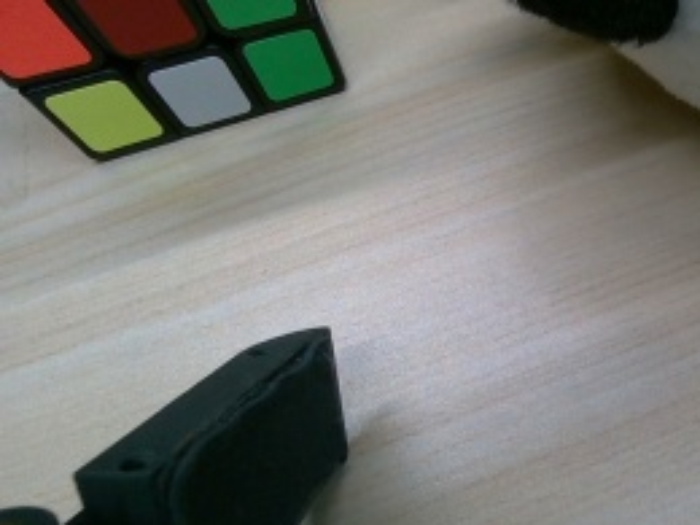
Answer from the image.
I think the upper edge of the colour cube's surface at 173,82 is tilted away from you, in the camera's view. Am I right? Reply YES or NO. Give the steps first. Normal (right, down, forward): [0.21, 0.77, -0.61]
Result: NO
